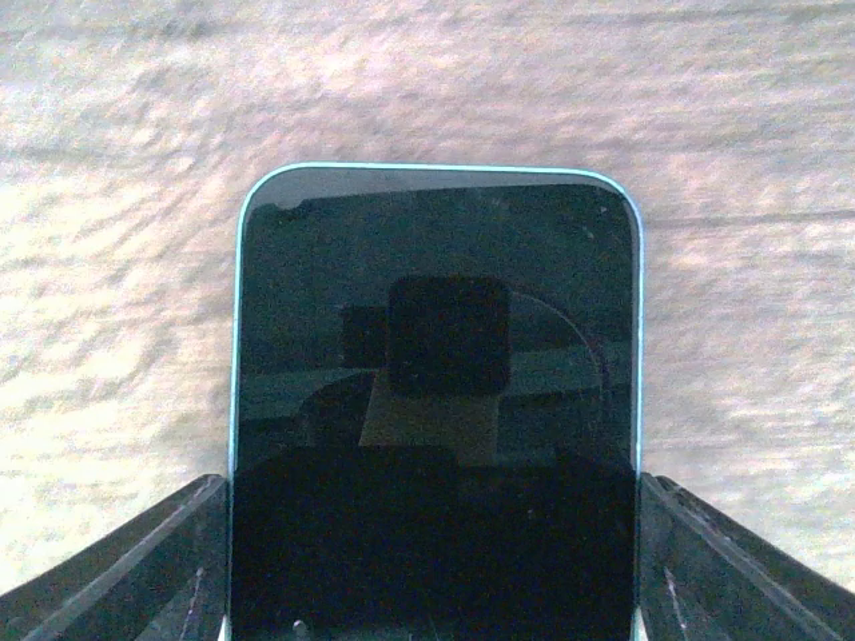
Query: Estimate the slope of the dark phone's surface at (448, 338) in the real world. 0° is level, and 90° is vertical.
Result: 3°
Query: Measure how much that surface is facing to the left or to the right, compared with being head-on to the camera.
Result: 4° right
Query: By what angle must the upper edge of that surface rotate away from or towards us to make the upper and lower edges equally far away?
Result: turn it 1° towards us
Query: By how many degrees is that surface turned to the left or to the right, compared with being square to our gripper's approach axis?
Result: 2° right
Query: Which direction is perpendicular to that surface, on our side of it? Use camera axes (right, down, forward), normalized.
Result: (0.03, -0.04, -1.00)
